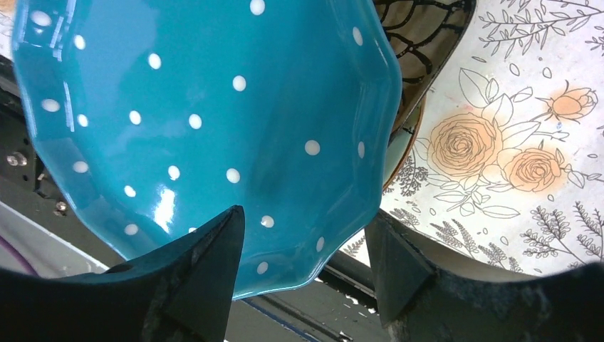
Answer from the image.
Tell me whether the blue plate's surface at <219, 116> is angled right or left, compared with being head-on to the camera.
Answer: left
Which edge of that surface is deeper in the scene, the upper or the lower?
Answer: the lower edge
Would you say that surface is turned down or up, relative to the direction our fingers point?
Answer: up
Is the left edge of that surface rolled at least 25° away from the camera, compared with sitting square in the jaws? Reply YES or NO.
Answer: NO
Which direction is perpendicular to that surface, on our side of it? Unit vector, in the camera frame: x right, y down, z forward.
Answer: x=-0.31, y=0.30, z=-0.91
